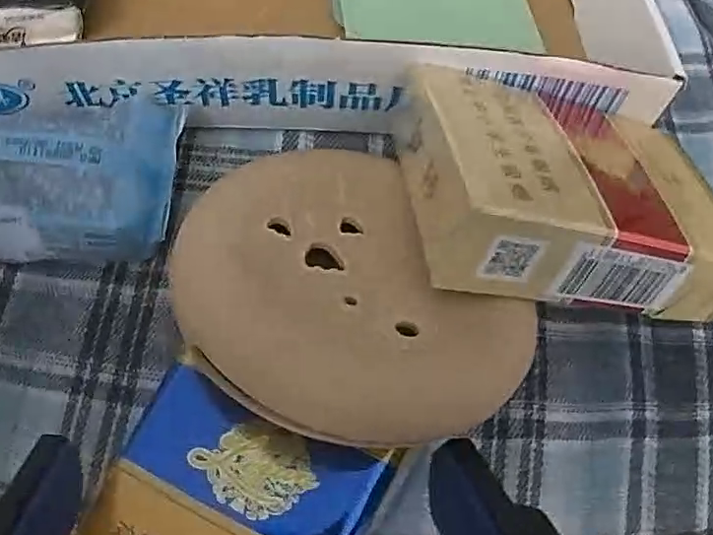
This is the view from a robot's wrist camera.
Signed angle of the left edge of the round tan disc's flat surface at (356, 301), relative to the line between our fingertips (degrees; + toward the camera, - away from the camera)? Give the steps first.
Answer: Normal (right, down, forward): [0.18, -0.61, -0.77]
Line between the fingertips: [0.98, 0.01, 0.18]
Result: 2
